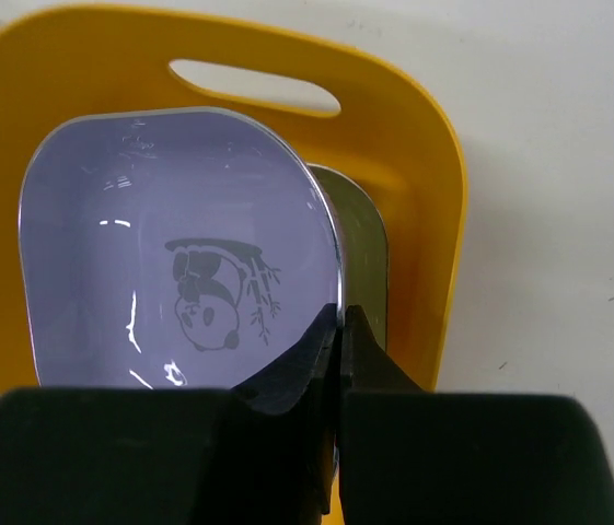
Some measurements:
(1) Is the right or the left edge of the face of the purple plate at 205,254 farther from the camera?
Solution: the left edge
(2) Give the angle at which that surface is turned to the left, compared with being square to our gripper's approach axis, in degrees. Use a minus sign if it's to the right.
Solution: 14
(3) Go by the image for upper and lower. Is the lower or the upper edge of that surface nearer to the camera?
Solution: the upper edge
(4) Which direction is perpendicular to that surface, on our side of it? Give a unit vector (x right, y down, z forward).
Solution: (-0.31, 0.18, -0.93)
